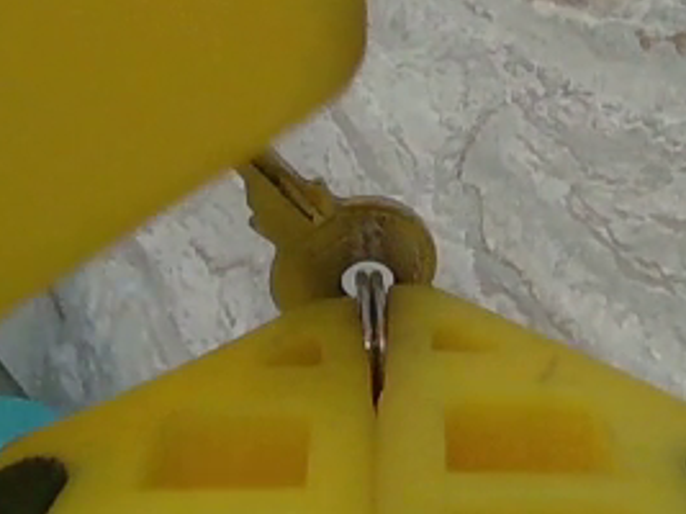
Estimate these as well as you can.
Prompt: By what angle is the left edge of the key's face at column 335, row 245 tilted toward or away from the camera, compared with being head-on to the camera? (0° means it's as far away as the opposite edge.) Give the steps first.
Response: Normal (right, down, forward): (-0.12, 0.44, -0.89)
Result: 8 deg away from the camera

